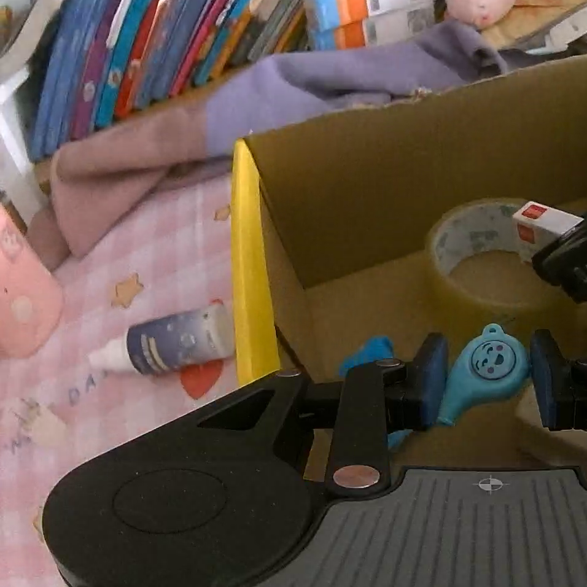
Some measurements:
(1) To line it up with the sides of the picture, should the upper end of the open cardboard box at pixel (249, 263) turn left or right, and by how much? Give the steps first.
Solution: Ends: upper (245, 141); lower (264, 384)
Result: Turn it 4° right.
